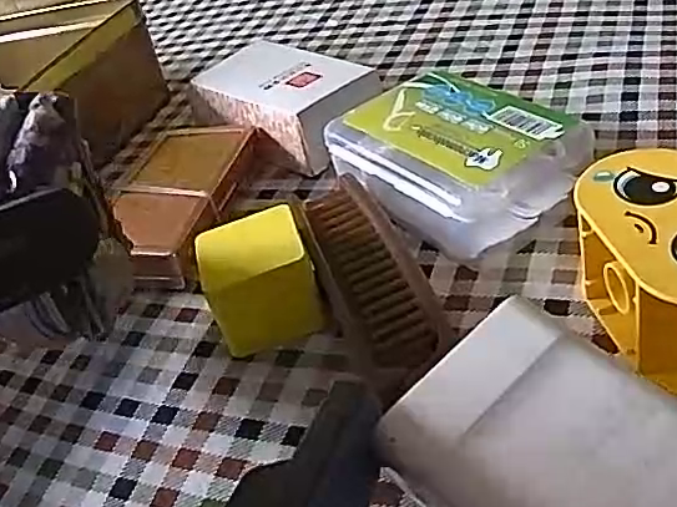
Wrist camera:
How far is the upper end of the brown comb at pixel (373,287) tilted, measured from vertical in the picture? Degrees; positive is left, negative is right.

25

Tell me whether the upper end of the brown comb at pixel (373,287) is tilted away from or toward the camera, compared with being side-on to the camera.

away from the camera

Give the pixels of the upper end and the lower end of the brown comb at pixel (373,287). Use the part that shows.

(327,183) and (422,390)

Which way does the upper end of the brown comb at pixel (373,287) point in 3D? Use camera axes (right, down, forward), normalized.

x=-0.23, y=-0.54, z=0.81

